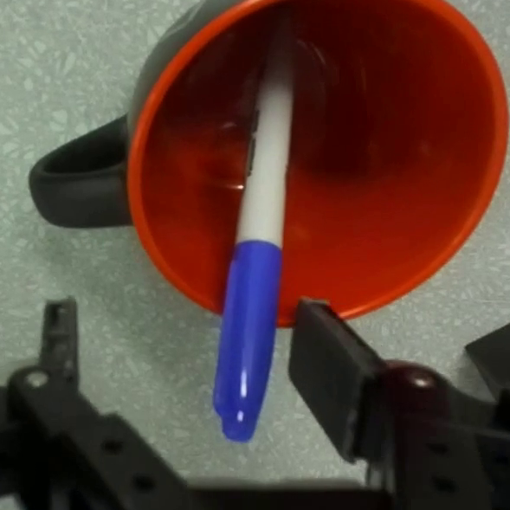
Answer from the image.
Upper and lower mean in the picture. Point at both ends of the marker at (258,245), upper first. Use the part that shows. (285,42) and (231,441)
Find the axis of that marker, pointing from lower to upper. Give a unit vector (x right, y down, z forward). [0.11, -0.89, 0.45]
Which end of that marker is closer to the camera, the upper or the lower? Lower
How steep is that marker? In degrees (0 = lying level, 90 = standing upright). 49 degrees
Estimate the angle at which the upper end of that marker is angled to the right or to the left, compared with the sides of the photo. Right by 8 degrees
